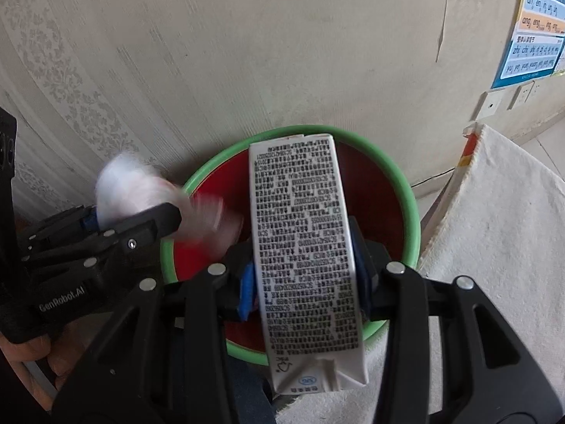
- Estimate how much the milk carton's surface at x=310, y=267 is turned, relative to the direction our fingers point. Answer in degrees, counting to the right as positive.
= -5
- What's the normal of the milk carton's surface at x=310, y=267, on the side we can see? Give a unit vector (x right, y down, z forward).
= x=-0.17, y=-0.19, z=-0.97
